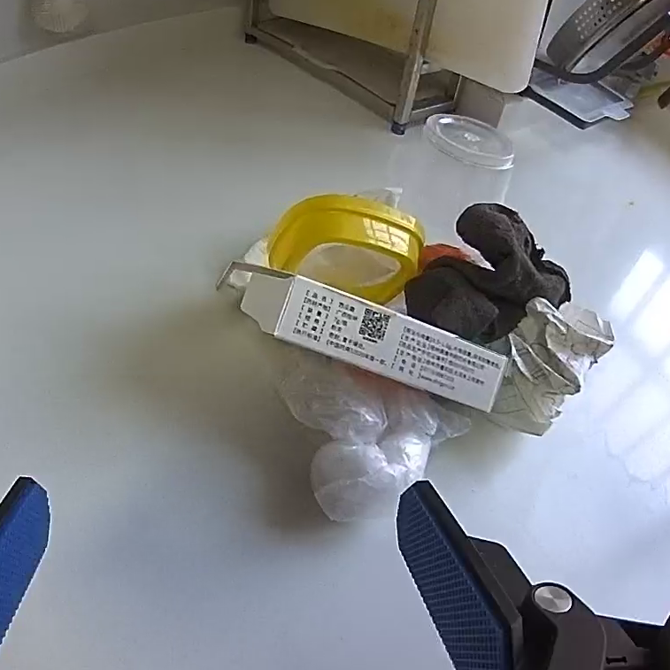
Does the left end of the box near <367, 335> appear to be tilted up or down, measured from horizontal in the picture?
up
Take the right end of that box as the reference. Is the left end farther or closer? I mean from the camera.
closer
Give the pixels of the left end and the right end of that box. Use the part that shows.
<234, 285> and <499, 388>
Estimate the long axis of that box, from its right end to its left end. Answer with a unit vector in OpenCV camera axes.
x=-0.92, y=-0.35, z=-0.19
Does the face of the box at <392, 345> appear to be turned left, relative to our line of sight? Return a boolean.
false
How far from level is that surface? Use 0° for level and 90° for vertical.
36 degrees
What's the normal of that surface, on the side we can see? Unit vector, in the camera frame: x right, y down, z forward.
x=0.23, y=-0.02, z=-0.97
